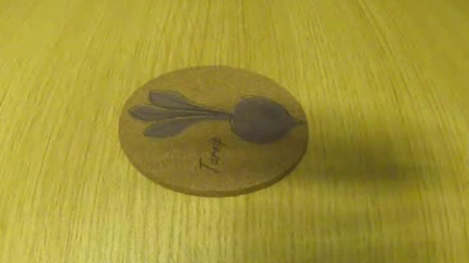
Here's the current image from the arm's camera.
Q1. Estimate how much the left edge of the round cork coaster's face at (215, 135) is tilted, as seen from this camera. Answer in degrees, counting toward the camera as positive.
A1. 5

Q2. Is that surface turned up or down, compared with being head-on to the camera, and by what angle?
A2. 39° up

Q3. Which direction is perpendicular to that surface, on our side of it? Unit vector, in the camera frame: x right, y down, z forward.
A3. [0.11, -0.63, -0.77]

